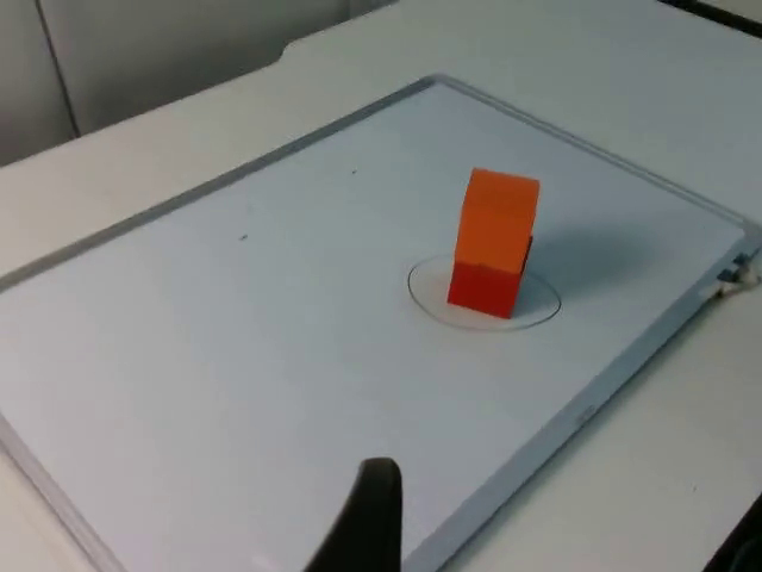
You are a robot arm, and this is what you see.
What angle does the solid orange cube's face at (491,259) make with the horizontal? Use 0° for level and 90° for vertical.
90 degrees
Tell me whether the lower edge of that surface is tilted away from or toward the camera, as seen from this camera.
Away from the camera
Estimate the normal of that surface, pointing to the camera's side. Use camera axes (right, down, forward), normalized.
(-0.31, 0.64, -0.71)
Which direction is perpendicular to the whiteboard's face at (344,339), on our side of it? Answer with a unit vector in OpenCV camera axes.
(0.03, -0.73, -0.68)
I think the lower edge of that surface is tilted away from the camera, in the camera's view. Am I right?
No
